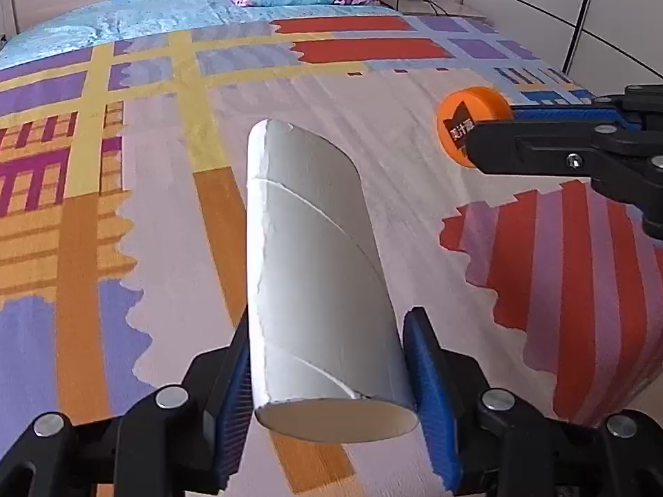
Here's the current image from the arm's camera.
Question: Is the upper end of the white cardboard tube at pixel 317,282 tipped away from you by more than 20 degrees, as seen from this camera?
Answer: Yes.

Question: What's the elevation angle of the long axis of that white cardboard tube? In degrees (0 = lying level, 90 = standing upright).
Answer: 5 degrees.

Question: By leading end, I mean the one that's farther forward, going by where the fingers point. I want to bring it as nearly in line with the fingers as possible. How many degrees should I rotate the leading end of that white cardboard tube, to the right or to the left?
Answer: Turn it right by 9 degrees.

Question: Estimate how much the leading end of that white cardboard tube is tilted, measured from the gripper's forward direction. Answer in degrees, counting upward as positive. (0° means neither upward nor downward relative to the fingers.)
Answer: 34

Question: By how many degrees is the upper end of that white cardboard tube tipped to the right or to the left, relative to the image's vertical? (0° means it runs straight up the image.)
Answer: Left by 8 degrees.

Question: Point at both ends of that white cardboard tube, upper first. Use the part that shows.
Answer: 296,115 and 341,447

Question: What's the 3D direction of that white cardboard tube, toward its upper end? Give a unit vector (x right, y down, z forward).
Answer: [-0.13, -0.80, 0.58]

